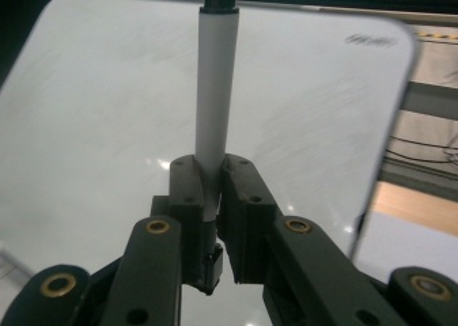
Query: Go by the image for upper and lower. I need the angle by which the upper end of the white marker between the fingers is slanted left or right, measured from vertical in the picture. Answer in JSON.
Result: {"direction": "right", "degrees": 4}
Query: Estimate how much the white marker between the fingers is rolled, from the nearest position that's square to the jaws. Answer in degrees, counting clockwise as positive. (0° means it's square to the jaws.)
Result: 0
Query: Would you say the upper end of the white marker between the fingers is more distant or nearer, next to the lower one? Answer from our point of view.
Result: Nearer
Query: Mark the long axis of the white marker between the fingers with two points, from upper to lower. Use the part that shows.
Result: (x=220, y=0) and (x=207, y=195)
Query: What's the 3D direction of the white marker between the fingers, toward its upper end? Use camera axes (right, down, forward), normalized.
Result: (0.09, -0.85, -0.51)
